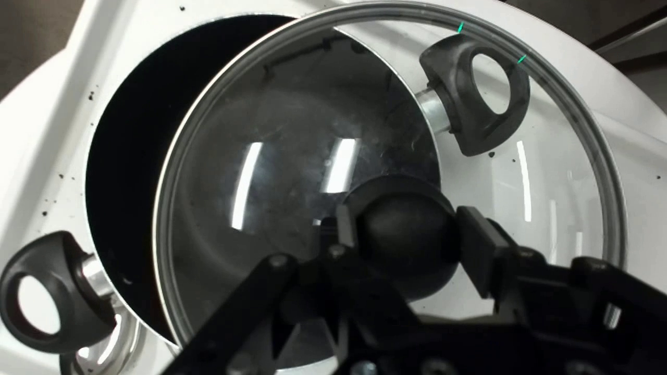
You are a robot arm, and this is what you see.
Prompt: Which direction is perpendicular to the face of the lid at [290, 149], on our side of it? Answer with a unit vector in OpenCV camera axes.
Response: (0.02, -0.03, -1.00)

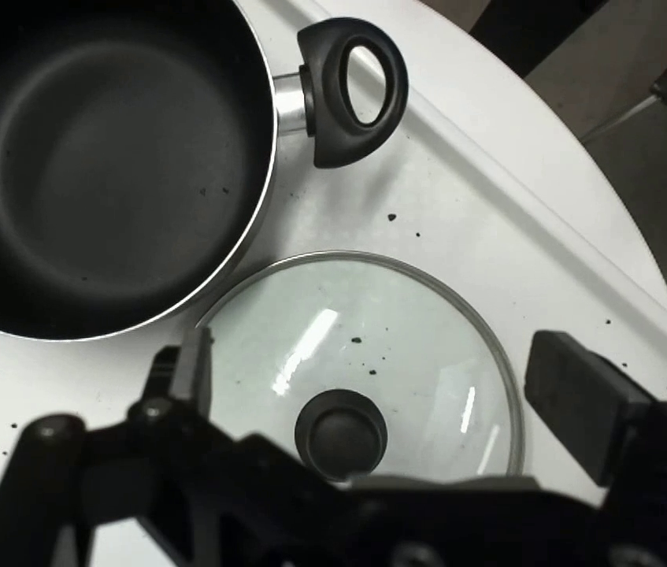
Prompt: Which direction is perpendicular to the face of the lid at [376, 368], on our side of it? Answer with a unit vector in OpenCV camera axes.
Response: (0.02, -0.04, -1.00)

